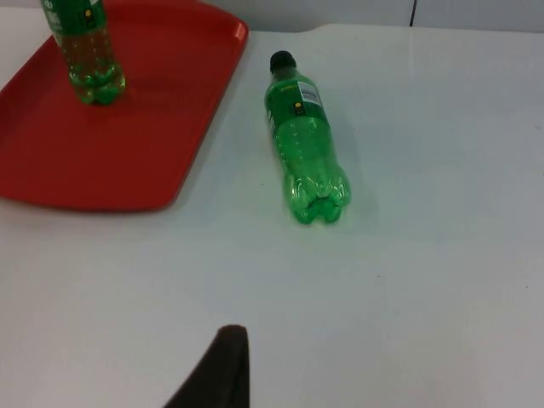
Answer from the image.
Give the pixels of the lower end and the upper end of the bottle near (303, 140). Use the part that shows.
(325, 224) and (280, 51)

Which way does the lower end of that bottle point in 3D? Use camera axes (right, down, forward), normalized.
x=0.16, y=0.81, z=-0.56

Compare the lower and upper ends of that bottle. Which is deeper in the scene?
Upper.

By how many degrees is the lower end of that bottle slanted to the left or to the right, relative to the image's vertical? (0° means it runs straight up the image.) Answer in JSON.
{"direction": "right", "degrees": 14}

